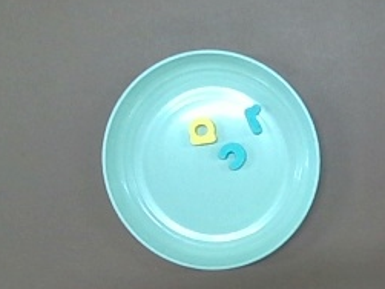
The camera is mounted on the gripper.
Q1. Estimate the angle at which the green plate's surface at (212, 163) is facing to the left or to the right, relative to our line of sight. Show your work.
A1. Normal (right, down, forward): x=-0.15, y=0.02, z=-0.99
Result: Left by 7 degrees

